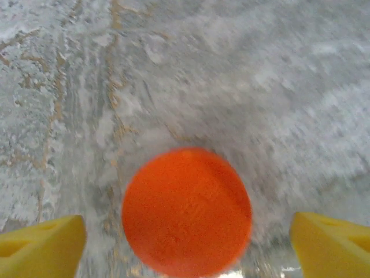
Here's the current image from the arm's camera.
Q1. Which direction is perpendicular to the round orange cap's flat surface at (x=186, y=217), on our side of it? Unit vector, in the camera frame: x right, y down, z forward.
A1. (-0.11, 0.02, -0.99)

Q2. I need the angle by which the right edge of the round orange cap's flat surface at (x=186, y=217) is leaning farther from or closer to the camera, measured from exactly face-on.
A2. closer by 7 deg

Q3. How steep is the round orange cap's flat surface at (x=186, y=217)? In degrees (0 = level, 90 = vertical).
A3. 1 deg

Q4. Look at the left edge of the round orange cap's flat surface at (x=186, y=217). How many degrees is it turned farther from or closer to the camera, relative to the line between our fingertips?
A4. farther by 6 deg

